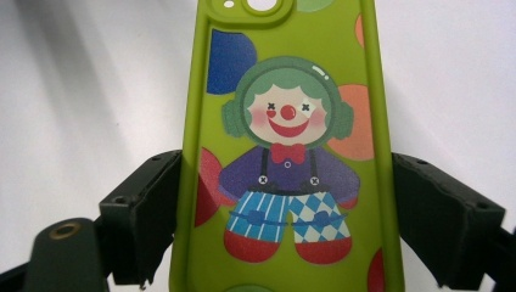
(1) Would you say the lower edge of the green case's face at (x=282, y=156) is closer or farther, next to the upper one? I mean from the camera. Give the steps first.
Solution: Normal (right, down, forward): x=-0.02, y=-0.28, z=-0.96
Result: Closer
